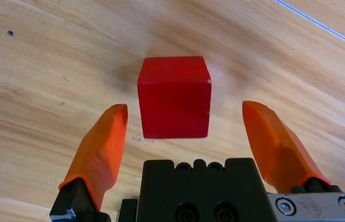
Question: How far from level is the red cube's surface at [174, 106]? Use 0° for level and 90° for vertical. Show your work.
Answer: Normal (right, down, forward): x=0.00, y=0.55, z=-0.84
Up: x=0.00, y=0.57, z=-0.82
Result: 1°.

